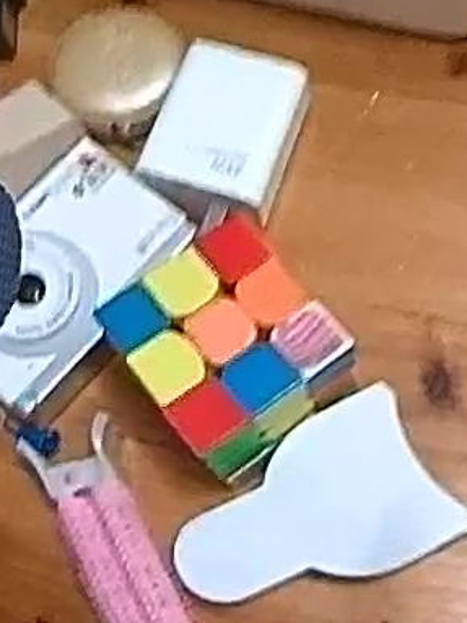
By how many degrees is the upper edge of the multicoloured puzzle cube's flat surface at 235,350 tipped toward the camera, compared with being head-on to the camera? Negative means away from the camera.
-18
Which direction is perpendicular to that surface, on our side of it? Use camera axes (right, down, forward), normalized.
(-0.12, -0.35, -0.93)
